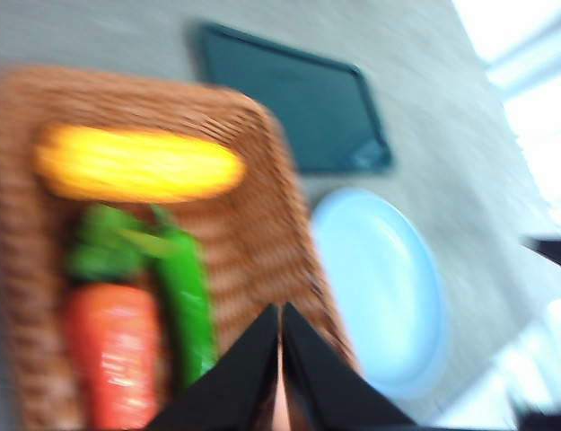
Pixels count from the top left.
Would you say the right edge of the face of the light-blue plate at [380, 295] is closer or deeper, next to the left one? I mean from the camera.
Deeper

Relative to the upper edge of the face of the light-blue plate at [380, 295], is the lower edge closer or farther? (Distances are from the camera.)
Closer

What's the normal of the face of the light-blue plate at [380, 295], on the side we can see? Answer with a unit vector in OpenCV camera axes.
(0.59, -0.36, -0.72)

